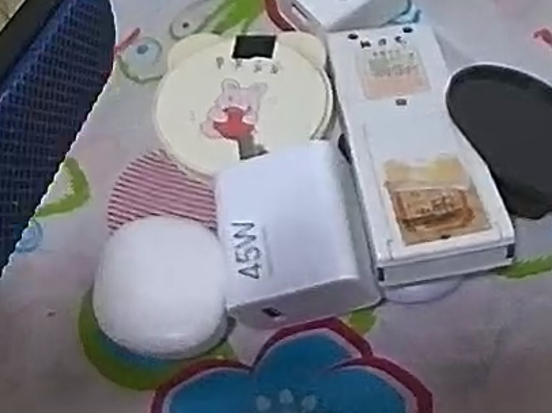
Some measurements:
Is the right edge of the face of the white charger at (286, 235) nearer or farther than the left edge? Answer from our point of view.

nearer

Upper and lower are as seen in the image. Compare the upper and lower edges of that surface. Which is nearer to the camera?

lower

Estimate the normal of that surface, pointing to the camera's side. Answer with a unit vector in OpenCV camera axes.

[-0.38, -0.42, -0.83]

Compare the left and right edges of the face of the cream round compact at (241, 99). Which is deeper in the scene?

left

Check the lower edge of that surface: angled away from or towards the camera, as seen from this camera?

towards

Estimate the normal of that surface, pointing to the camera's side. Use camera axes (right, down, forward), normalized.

[-0.16, -0.51, -0.85]

